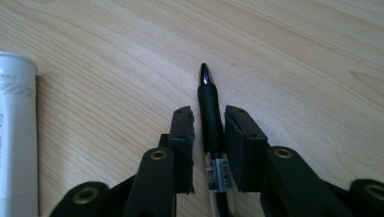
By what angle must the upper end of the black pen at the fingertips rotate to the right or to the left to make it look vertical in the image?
turn it right by 7°

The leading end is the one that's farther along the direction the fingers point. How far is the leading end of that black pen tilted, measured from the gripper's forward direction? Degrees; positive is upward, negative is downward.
51

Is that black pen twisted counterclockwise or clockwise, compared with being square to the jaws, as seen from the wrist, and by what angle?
CCW by 7°

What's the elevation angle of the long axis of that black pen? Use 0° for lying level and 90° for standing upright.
1°

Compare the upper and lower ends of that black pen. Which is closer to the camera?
lower

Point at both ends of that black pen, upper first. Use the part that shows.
<203, 63> and <223, 216>

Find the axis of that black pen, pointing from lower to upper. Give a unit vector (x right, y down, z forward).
x=-0.09, y=-0.93, z=0.35

